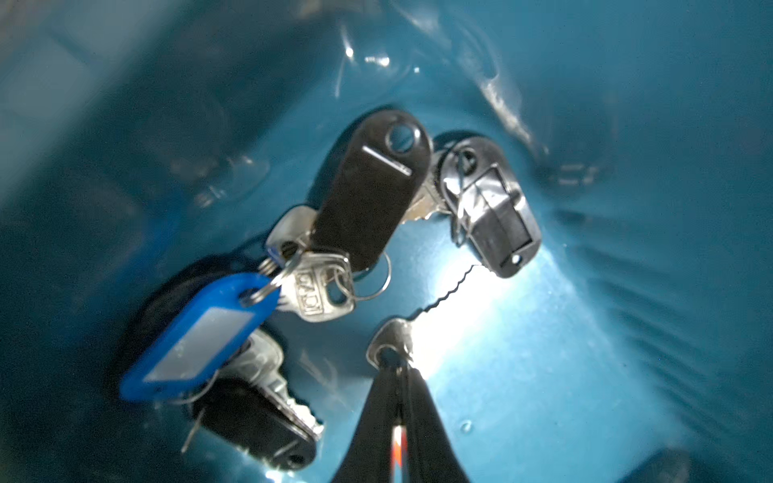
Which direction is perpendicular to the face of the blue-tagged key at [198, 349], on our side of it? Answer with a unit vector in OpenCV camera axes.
[0.47, 0.55, -0.69]
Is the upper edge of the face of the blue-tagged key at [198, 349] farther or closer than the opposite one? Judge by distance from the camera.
Closer.
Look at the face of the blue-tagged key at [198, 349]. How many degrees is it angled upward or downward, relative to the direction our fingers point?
11 deg down.
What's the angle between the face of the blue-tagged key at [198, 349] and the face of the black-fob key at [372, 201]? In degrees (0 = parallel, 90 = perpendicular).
30 deg.
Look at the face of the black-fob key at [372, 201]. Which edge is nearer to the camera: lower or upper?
Upper.
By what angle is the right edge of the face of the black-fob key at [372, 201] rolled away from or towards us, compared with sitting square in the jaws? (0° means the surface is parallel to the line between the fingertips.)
5 deg away.
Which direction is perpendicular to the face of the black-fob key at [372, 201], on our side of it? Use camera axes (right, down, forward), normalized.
[0.06, 0.34, -0.94]
